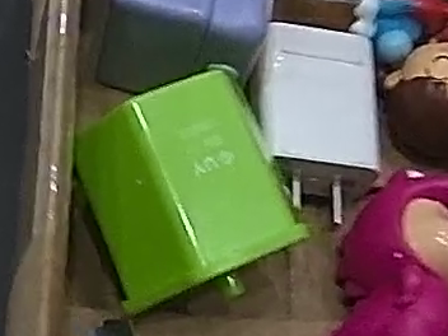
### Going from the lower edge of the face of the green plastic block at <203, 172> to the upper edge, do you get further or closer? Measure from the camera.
further

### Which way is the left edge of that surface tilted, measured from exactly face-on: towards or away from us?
towards

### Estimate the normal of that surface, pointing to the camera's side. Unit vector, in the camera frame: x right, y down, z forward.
(0.20, -0.30, -0.93)

